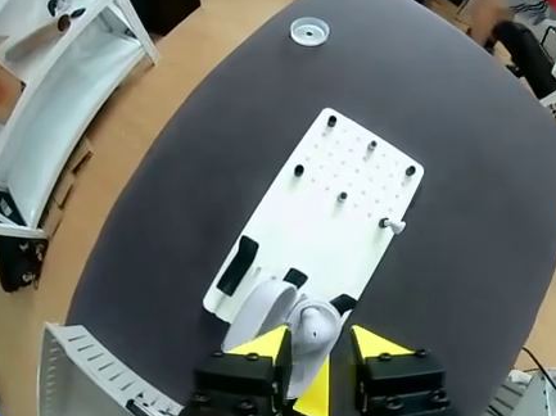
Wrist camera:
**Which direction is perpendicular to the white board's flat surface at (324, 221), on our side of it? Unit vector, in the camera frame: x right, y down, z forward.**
(-0.04, -0.17, -0.98)

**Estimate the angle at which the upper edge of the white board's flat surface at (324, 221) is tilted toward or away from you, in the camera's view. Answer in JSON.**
{"direction": "away", "degrees": 7}

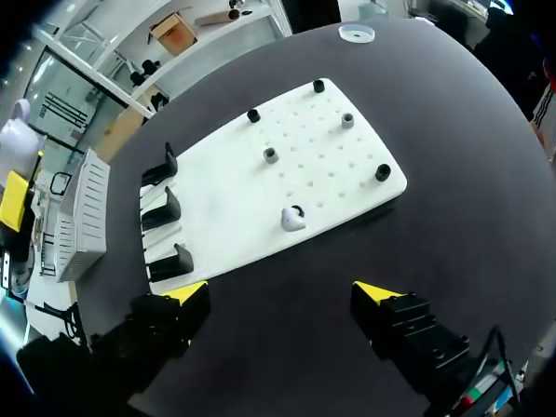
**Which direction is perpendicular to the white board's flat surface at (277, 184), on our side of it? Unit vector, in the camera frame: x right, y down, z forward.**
(-0.29, -0.26, -0.92)

